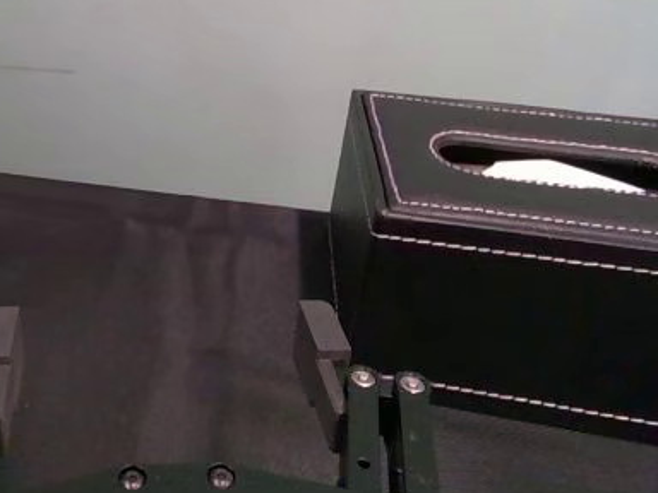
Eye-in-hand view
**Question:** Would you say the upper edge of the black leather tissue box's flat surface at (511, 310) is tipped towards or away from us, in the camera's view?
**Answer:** Towards us

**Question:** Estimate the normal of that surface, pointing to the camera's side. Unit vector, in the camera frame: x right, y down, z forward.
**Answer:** x=0.04, y=0.60, z=-0.80

